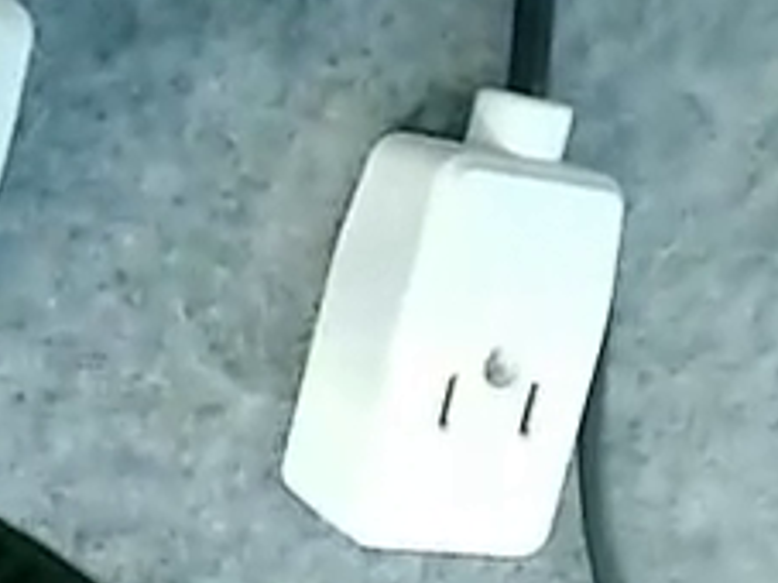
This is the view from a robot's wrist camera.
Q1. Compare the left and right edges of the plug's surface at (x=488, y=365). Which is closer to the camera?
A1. left

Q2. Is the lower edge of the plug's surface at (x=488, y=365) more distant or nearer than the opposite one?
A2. more distant

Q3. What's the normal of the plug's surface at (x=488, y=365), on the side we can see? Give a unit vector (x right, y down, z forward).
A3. (0.46, 0.32, -0.83)

